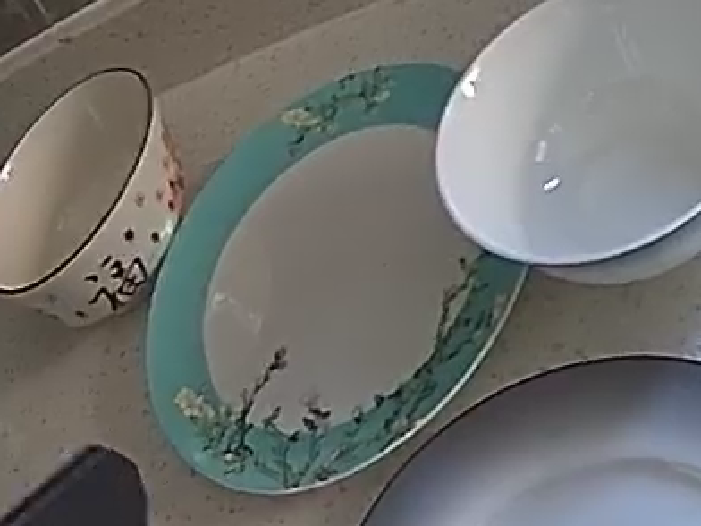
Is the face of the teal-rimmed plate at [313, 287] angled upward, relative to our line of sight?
Yep
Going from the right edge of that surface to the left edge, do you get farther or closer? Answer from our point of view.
Farther
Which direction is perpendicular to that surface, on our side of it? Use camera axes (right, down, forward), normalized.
x=-0.52, y=-0.54, z=-0.66
